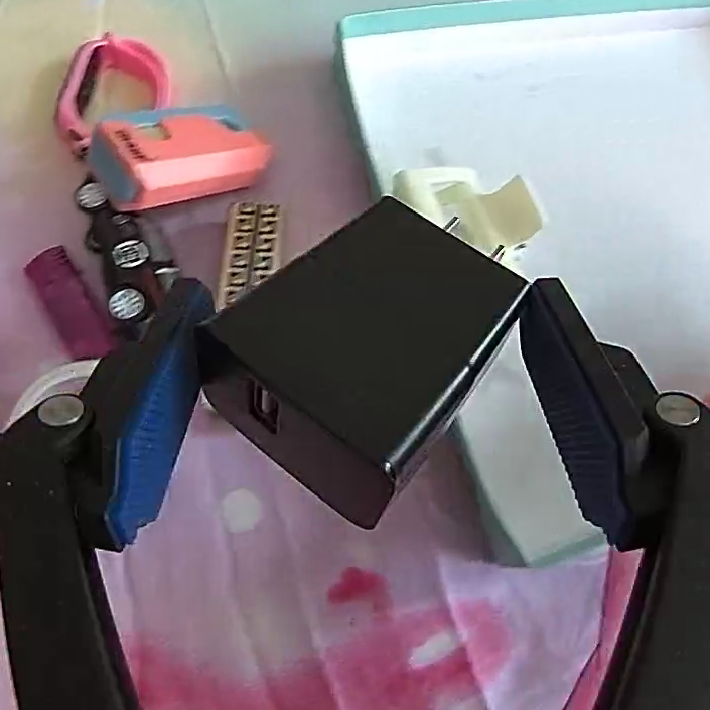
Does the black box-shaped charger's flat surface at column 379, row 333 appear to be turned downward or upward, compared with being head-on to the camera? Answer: Up
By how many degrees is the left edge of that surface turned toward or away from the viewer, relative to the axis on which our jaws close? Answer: Toward by 7°
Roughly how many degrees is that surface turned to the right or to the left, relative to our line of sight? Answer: Right by 11°
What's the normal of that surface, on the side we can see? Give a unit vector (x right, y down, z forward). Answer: (0.13, -0.57, -0.81)
